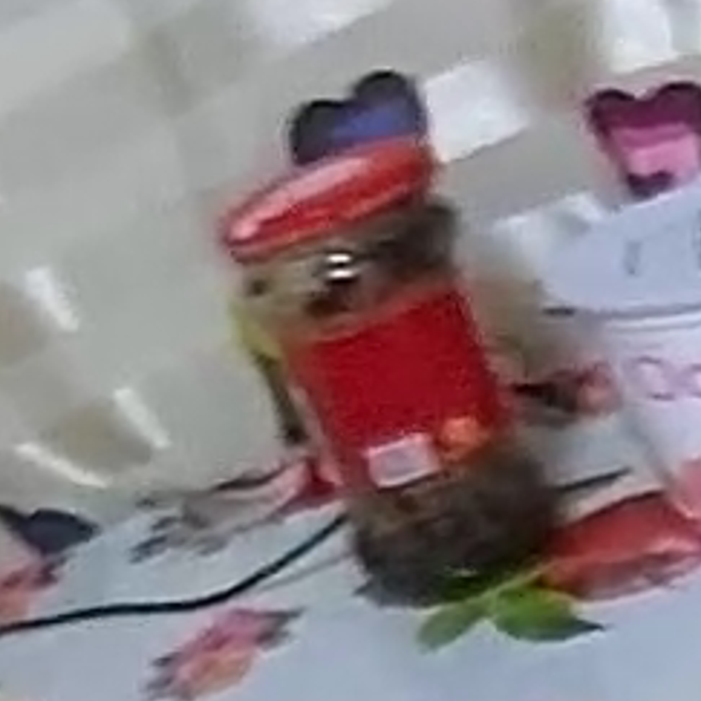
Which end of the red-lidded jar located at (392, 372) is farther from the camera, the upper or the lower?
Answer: Lower.
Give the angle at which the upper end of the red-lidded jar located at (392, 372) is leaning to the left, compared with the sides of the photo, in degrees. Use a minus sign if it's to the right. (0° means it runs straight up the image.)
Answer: 22
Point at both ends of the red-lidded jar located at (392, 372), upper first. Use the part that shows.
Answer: (308, 161) and (478, 584)
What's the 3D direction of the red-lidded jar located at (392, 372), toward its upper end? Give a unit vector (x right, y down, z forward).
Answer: (-0.37, -0.88, -0.31)
